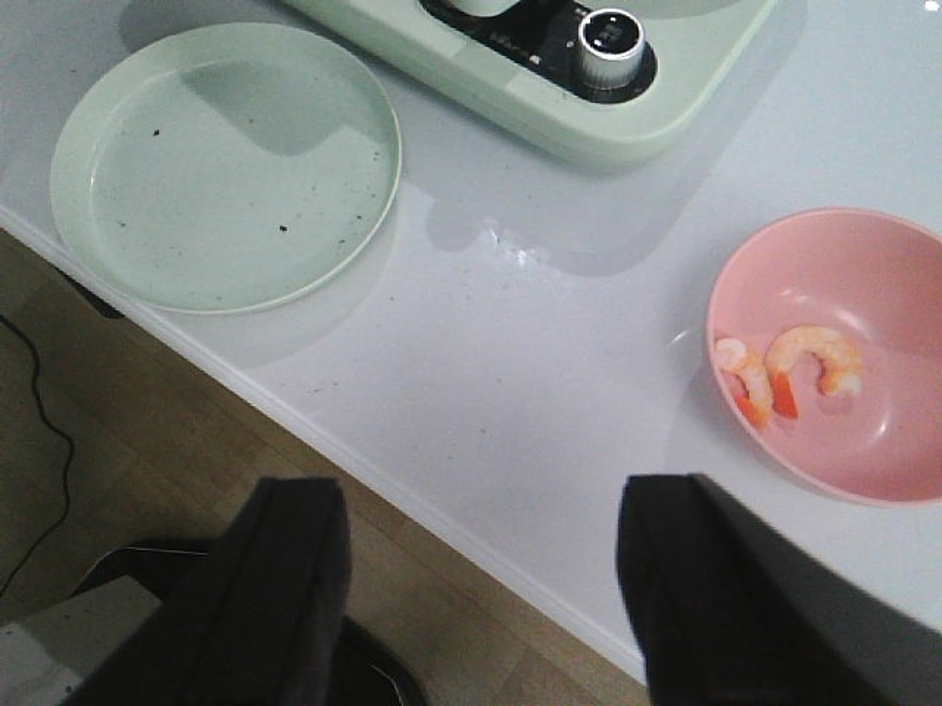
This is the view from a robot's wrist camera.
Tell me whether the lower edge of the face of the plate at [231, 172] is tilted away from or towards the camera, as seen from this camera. towards
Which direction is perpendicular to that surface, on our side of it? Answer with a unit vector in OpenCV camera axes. [-0.01, -0.35, -0.94]
